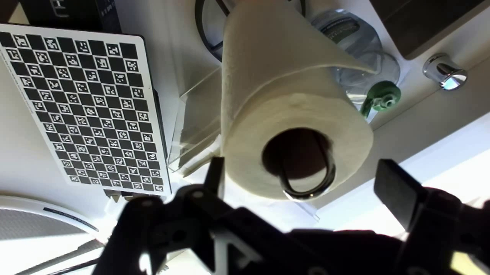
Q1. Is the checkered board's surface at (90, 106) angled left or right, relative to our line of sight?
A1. Left

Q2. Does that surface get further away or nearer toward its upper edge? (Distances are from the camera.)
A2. Nearer

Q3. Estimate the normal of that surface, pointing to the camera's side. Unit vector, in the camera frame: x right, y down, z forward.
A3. (-0.09, 0.62, -0.78)

